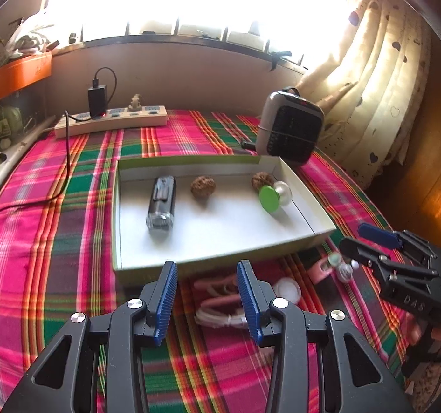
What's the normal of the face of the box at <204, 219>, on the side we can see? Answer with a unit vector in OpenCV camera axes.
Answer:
x=0.22, y=-0.69, z=-0.69
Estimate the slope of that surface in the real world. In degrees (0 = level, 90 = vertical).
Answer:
1°
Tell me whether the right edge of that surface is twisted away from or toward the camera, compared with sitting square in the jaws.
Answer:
Away from the camera
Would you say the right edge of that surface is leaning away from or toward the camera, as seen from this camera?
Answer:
Away from the camera
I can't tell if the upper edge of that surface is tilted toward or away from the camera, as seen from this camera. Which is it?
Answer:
Away from the camera
